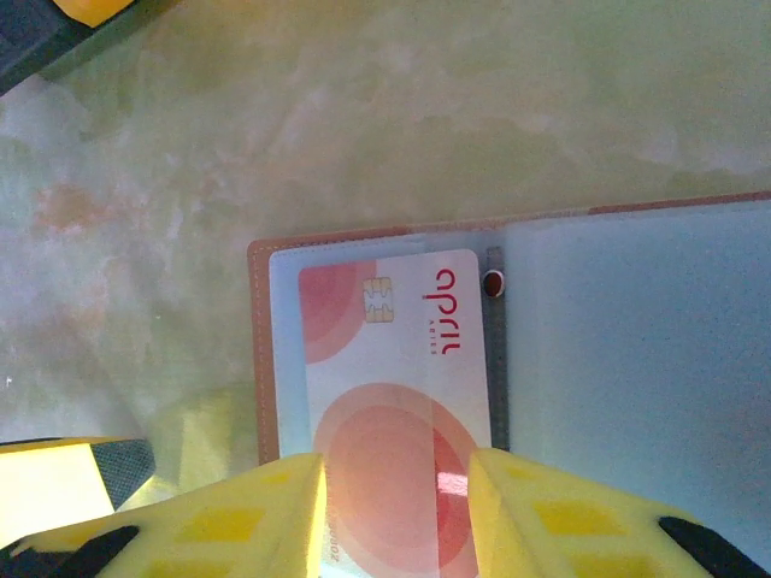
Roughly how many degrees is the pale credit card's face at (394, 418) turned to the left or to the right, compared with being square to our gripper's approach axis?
34 degrees left
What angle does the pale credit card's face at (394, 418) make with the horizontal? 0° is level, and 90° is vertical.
0 degrees
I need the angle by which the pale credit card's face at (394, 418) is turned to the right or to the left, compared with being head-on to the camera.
33 degrees left
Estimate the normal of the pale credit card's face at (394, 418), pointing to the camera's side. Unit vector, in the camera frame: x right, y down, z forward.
[-0.54, 0.04, -0.84]
